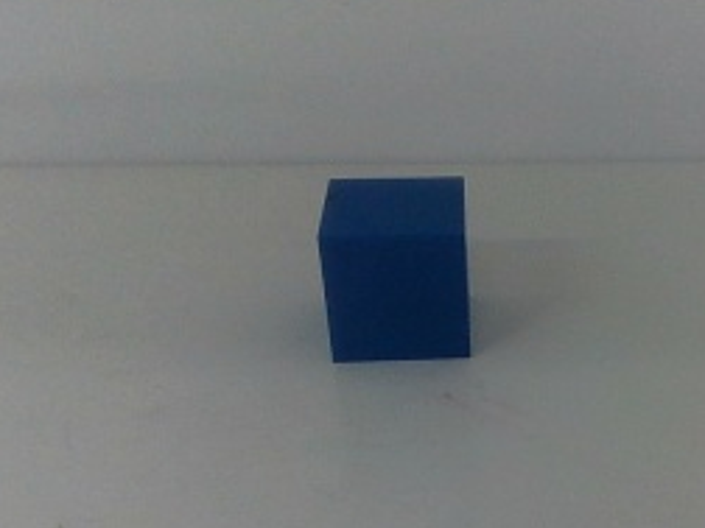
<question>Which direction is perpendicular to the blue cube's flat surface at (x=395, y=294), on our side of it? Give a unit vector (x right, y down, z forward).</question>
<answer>[-0.03, 0.50, -0.87]</answer>
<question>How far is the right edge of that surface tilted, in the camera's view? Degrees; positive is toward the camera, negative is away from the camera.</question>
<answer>0</answer>
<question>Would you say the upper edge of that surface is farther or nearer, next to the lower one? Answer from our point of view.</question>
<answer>nearer</answer>
